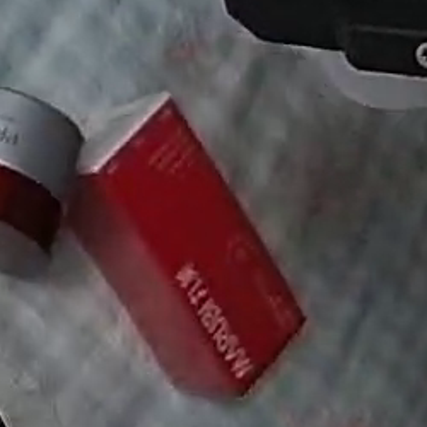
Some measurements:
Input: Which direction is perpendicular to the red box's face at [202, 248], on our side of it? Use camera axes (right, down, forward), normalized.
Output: x=0.58, y=-0.04, z=-0.81
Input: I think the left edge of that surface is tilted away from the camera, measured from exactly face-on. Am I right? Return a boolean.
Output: False
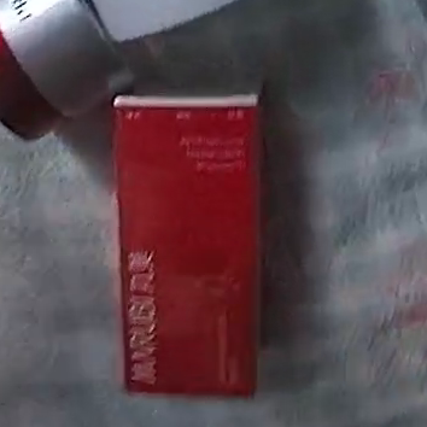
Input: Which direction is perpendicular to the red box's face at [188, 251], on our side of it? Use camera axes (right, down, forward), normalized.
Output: x=-0.10, y=0.33, z=-0.94
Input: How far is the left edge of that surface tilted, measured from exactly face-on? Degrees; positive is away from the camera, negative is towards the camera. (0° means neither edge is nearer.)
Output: 8
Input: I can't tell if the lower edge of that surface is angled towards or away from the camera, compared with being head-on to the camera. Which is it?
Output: Away
